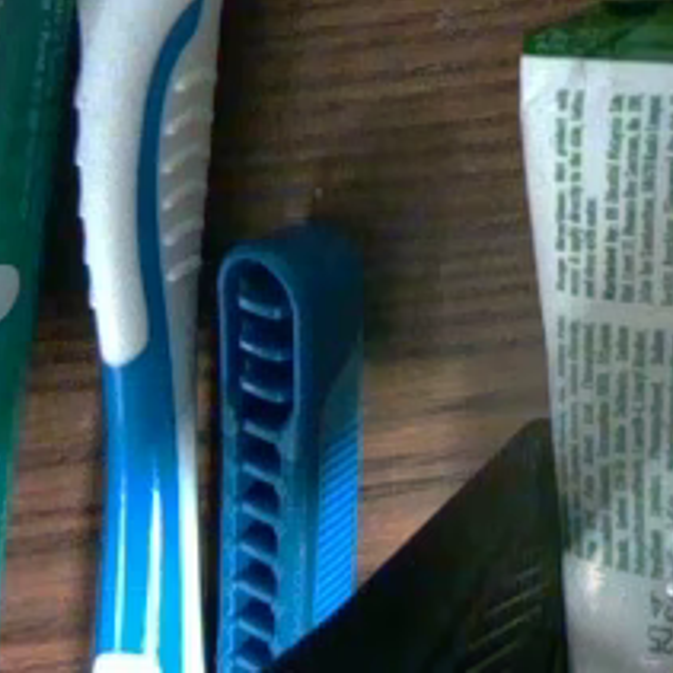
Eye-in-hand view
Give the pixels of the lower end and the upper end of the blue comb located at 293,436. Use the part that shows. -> 284,667 and 300,228
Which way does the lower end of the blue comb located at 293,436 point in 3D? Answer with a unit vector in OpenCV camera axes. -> (-0.01, 0.89, 0.46)
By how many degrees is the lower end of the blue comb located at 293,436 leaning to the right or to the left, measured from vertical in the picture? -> 2 deg left
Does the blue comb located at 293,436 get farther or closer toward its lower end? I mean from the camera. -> farther
